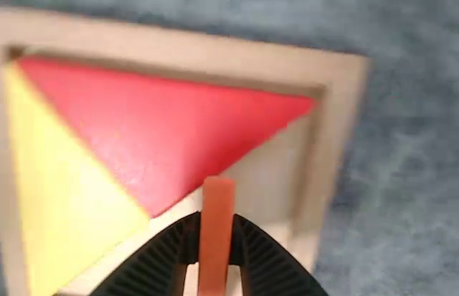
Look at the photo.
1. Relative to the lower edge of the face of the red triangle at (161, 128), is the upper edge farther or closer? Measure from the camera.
closer
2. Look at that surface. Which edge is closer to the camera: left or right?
right
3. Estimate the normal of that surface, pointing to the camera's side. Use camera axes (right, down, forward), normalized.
(-0.08, 0.22, -0.97)
